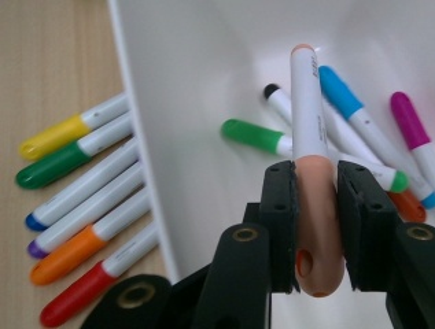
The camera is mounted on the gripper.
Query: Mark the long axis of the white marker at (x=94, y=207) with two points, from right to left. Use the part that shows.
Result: (x=146, y=169) and (x=30, y=254)
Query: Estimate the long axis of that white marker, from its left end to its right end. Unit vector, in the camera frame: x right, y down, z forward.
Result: (0.78, -0.62, 0.02)
